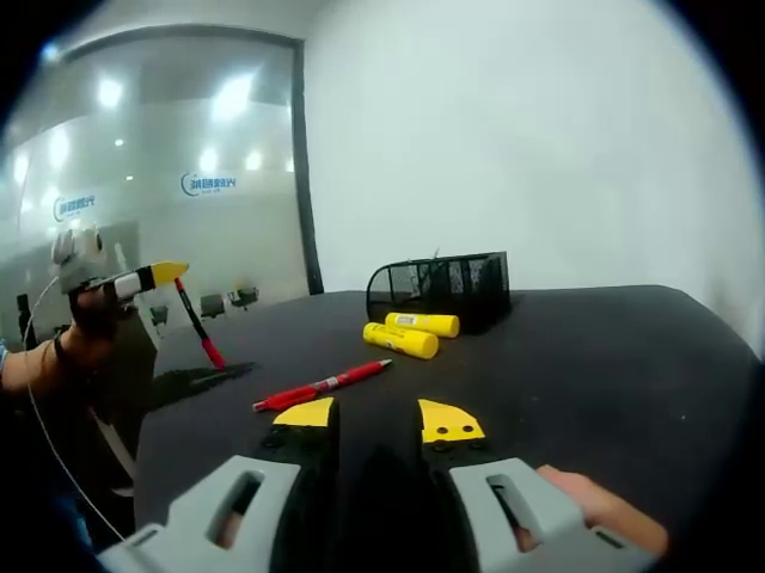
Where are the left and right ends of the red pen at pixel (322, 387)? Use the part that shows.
(253, 409) and (391, 360)
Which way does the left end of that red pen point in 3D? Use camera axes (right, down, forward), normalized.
(-0.81, 0.19, -0.56)
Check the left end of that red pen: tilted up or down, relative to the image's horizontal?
down
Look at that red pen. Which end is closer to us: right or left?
left
